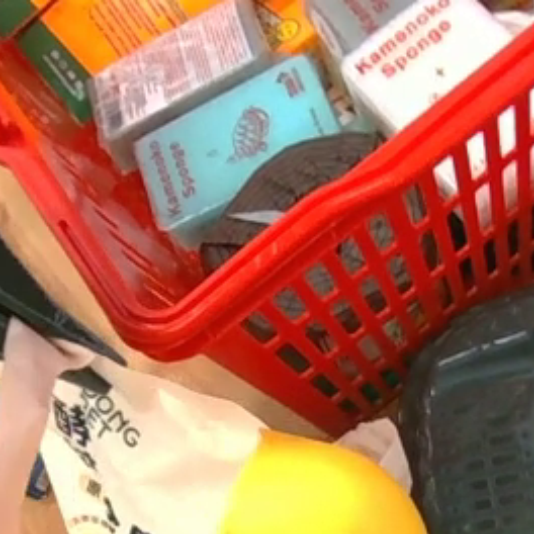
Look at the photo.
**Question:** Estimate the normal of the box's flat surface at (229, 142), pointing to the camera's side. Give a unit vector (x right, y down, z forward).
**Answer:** [-0.28, -0.48, -0.83]

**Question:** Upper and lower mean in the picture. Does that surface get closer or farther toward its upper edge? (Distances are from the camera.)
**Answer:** farther

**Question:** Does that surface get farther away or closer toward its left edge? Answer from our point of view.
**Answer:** farther away

